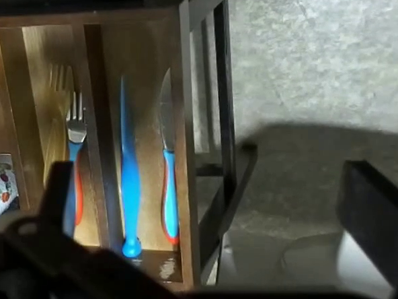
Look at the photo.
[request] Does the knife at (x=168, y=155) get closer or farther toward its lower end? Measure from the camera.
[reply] farther
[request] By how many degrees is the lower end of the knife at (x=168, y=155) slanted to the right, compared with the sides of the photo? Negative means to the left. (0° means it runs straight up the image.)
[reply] 2
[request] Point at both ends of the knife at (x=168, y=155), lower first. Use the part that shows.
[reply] (x=171, y=244) and (x=165, y=69)
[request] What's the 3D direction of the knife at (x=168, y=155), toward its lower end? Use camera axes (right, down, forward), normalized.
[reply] x=0.02, y=0.98, z=0.21
